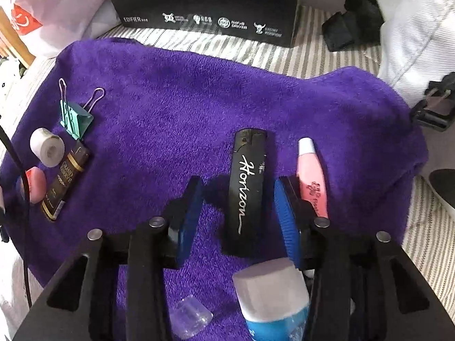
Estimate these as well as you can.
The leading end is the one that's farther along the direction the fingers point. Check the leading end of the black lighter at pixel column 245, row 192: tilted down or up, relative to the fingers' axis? up
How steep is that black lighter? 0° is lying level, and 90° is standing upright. 1°
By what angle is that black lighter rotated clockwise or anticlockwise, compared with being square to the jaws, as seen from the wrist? clockwise by 7°
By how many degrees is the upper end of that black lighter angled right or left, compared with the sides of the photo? right by 6°
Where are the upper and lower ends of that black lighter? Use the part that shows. column 251, row 128 and column 238, row 256
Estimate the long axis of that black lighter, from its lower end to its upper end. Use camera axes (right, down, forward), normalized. (0.12, -0.97, 0.22)
